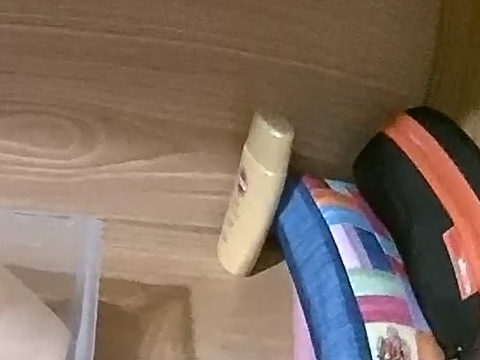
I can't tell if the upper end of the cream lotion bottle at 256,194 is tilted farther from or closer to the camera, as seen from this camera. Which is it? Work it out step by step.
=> Ends: upper 278,116; lower 228,271
Axis, lower to upper (right, down, forward): x=0.28, y=-0.84, z=-0.46
Result: closer
